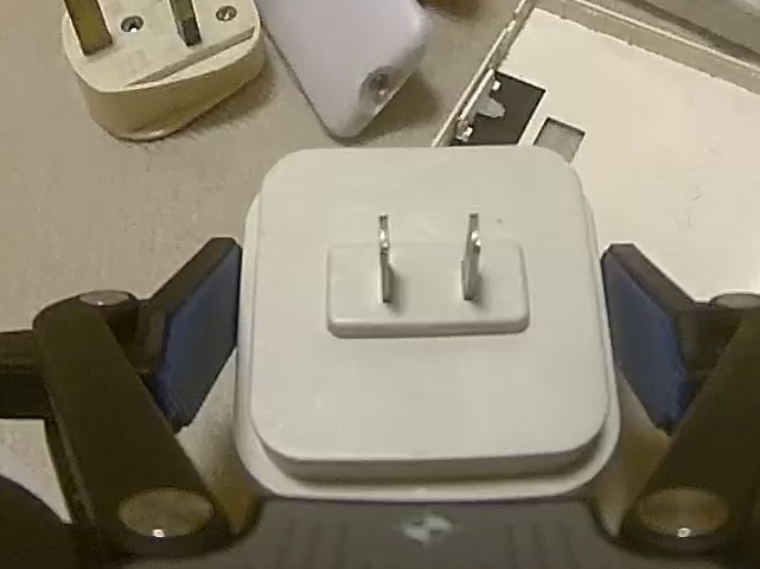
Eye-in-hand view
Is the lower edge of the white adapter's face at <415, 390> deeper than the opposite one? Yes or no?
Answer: No.
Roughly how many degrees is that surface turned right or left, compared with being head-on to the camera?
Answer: 0°.
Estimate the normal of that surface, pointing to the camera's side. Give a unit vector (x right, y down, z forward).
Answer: [-0.02, -0.55, -0.84]
